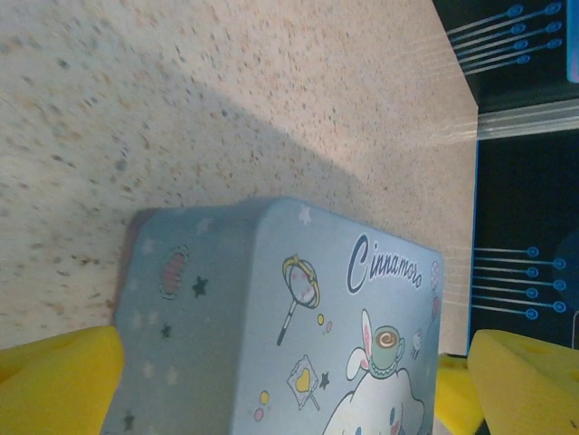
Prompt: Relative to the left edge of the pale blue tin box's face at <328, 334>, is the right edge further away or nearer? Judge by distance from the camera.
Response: Further away.

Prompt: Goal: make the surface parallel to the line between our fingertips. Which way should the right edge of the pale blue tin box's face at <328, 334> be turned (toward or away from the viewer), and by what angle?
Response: Turn it toward the viewer by 52°.

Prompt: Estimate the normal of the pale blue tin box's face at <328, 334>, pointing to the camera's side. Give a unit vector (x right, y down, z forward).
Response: [0.77, 0.01, -0.63]

